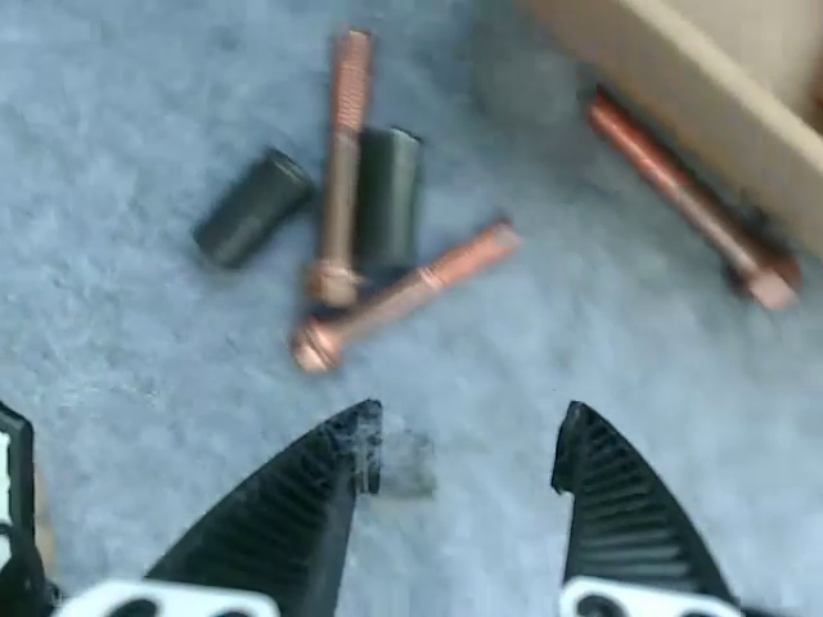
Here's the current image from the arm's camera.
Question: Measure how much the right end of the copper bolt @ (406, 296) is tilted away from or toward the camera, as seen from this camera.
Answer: 6 degrees toward.

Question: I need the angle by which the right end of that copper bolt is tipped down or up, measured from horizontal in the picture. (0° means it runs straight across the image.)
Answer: 30 degrees up.

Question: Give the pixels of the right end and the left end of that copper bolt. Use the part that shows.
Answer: (515, 231) and (296, 360)

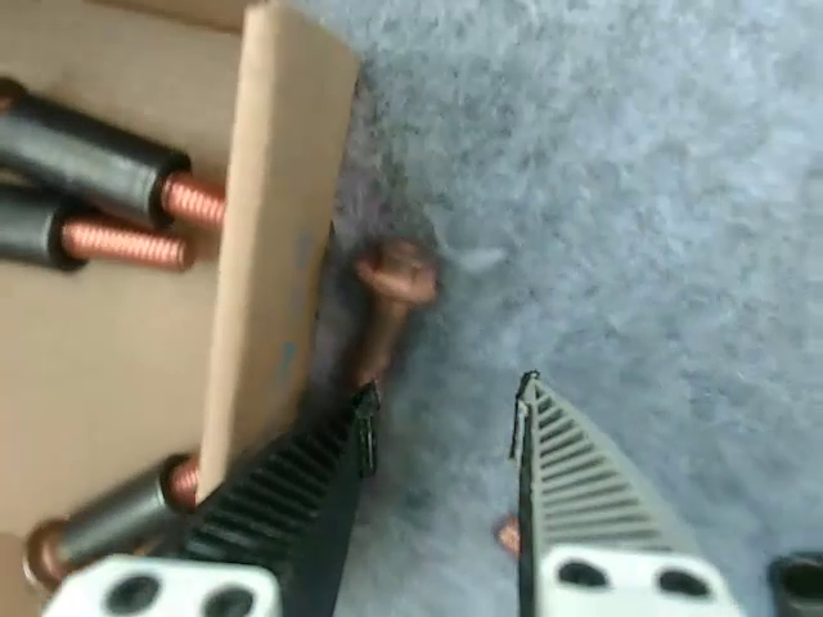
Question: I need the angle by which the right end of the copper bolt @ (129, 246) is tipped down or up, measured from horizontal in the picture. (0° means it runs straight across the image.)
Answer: 10 degrees down.

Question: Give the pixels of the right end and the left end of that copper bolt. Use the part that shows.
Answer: (193, 258) and (61, 234)

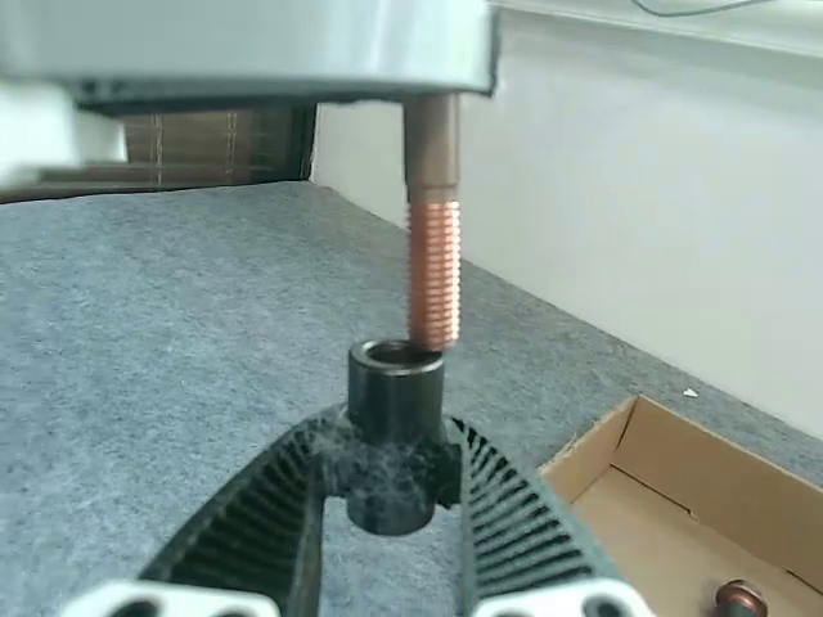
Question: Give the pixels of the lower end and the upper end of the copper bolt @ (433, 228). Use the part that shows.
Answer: (436, 351) and (429, 95)

